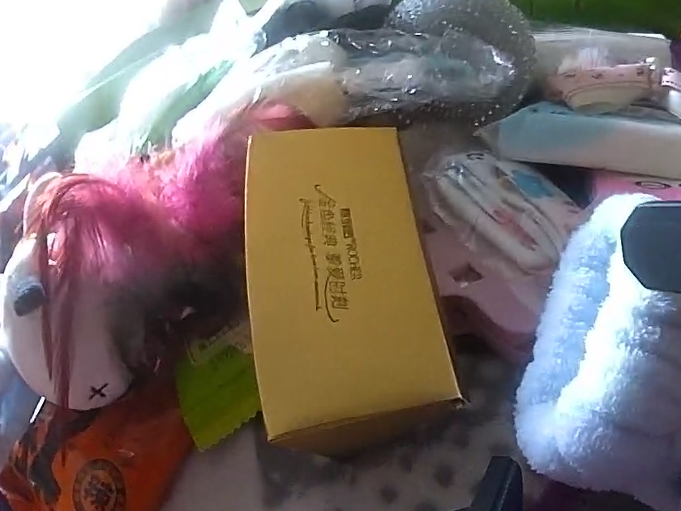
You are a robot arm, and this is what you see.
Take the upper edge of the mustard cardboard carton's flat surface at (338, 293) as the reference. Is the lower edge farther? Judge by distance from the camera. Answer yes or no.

no

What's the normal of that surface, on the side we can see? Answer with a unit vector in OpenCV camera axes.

x=0.04, y=-0.52, z=-0.85

